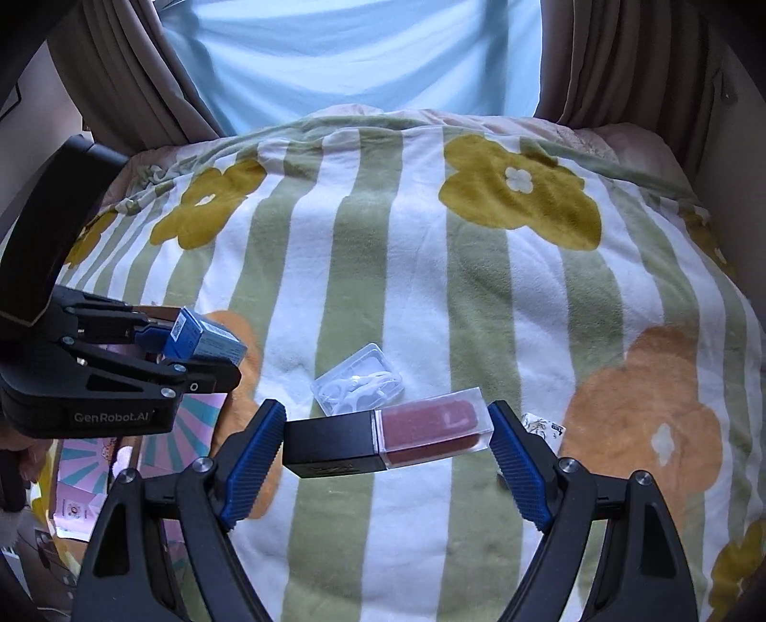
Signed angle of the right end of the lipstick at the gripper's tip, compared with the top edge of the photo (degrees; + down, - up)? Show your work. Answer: Ends: right (x=490, y=416); left (x=281, y=452)
Result: -10
